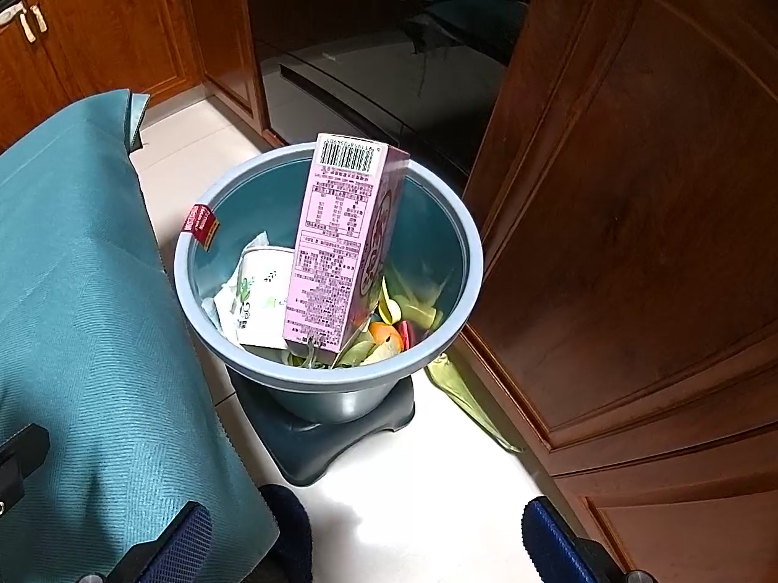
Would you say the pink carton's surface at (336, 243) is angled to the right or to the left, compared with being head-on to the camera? left
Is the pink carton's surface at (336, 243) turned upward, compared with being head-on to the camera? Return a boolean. false
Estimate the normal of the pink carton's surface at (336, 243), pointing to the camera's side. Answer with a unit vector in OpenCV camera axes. [-0.13, 0.30, -0.94]
